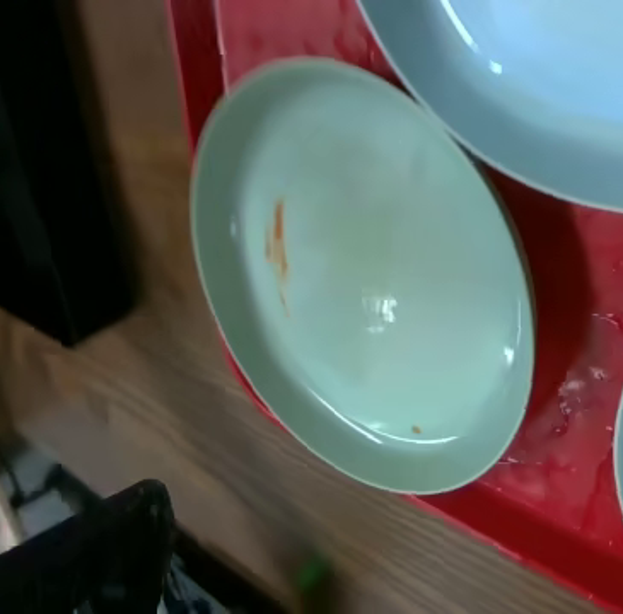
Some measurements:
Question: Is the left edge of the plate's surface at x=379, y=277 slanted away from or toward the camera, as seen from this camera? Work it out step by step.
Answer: Normal (right, down, forward): [-0.72, 0.36, -0.60]
Result: away

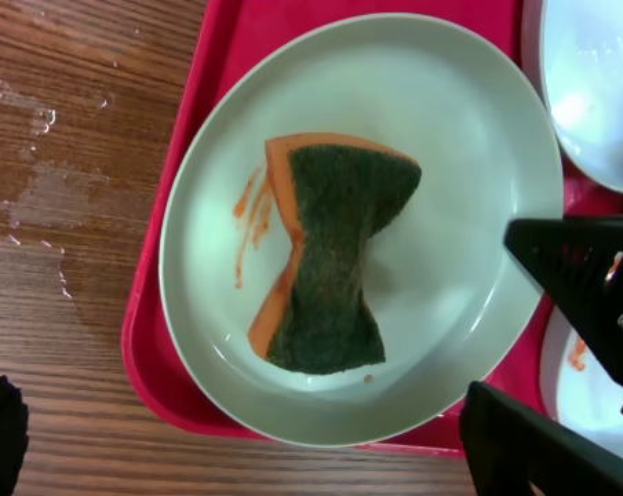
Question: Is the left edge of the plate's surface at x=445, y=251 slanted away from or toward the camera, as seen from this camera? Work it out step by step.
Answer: Normal (right, down, forward): [0.39, 0.27, -0.88]
Result: toward

